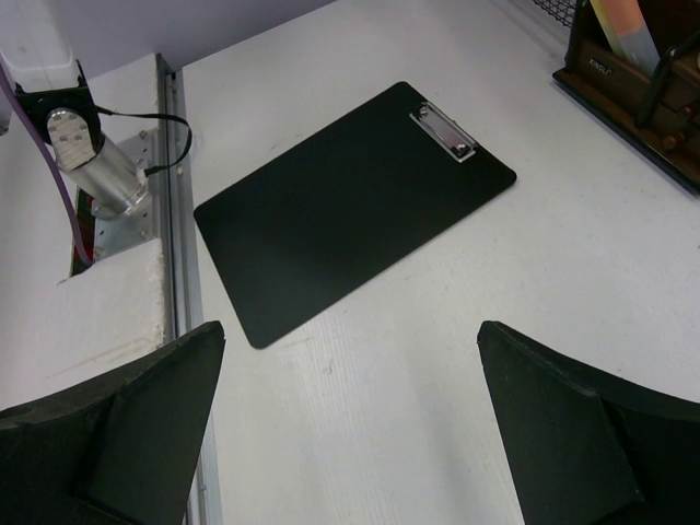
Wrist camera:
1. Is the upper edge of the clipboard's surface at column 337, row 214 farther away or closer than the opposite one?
Farther away.
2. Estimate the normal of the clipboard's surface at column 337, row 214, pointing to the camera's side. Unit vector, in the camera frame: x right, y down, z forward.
(-0.26, -0.48, -0.84)
